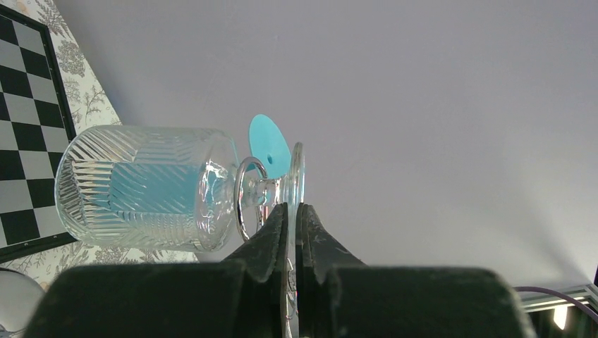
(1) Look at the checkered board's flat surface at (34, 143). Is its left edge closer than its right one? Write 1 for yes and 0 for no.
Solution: 1
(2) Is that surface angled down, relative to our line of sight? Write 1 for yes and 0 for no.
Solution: 0
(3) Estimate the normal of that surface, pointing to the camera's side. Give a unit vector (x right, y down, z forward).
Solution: [0.96, -0.26, -0.13]
